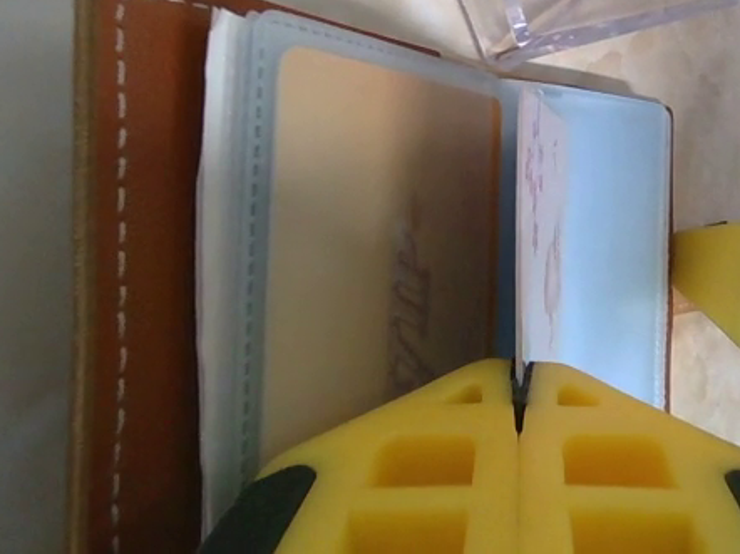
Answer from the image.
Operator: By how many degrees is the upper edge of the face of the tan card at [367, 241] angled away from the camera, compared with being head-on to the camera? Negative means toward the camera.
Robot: -2
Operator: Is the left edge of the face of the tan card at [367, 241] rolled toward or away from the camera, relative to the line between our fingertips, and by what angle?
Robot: Toward by 59°
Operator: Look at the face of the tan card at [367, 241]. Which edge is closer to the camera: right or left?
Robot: Left
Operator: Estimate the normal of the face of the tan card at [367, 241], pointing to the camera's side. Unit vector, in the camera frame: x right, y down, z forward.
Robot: x=0.72, y=0.05, z=-0.69
